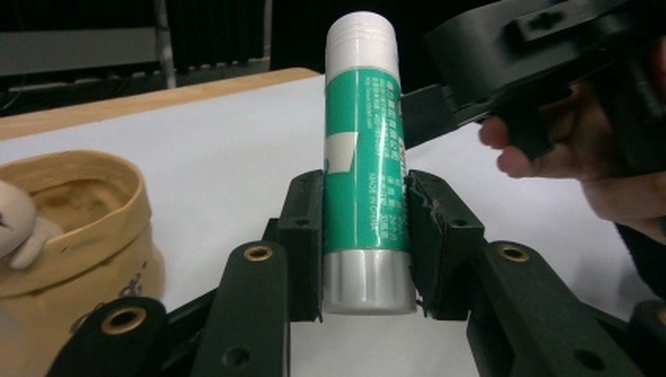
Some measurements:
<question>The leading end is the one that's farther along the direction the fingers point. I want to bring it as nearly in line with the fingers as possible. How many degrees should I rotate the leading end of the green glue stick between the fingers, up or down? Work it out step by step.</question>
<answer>Ends: upper (359, 12); lower (363, 313)
Axis, lower to upper (right, down, forward): (0.01, -0.96, 0.29)
Fingers: (0.00, -0.30, 0.95)
Result: turn it 56° down</answer>
